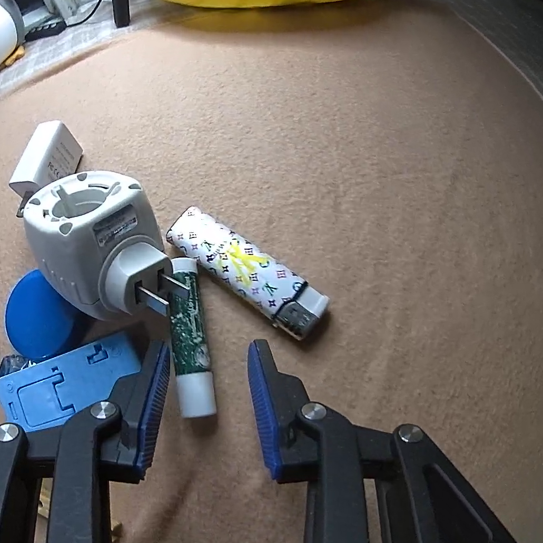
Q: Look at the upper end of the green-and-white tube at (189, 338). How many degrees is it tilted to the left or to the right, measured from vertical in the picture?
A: To the left by 6°
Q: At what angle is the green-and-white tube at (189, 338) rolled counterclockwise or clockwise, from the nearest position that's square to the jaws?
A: Counterclockwise by 7°
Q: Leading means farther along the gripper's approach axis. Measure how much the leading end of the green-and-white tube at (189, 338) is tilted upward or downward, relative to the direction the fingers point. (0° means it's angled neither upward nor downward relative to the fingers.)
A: Upward by 56°
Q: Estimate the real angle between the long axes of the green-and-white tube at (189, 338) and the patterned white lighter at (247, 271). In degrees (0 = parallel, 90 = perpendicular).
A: 43°
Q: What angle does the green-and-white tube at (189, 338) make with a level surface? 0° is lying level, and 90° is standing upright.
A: 2°
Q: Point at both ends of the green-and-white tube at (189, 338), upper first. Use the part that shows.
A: (182, 257) and (198, 418)
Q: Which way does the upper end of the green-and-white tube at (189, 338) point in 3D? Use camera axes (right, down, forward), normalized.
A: [-0.17, -0.94, 0.29]
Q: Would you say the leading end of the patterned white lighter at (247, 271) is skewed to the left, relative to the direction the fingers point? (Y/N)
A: Y
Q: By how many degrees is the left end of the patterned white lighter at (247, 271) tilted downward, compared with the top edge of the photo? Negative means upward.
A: -37
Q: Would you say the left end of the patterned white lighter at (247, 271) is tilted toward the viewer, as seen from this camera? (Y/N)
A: N
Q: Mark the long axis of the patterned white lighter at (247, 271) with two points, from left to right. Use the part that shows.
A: (177, 217) and (317, 325)
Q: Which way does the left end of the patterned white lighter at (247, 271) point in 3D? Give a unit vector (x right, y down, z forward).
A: [-0.79, -0.59, 0.17]
